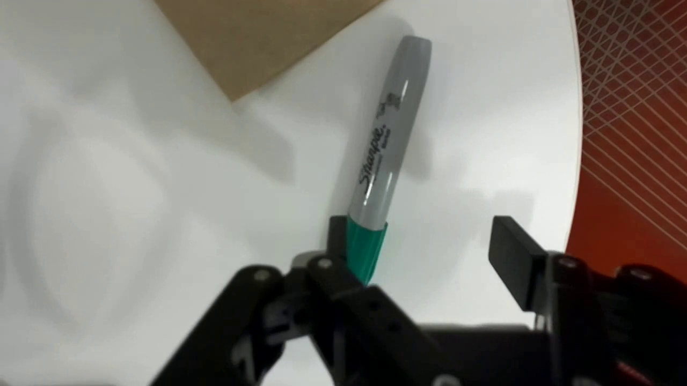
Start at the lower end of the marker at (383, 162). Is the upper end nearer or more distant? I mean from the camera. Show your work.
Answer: Ends: upper (416, 36); lower (351, 280)
Axis, lower to upper (right, down, forward): [0.23, -0.93, -0.27]
Result: nearer
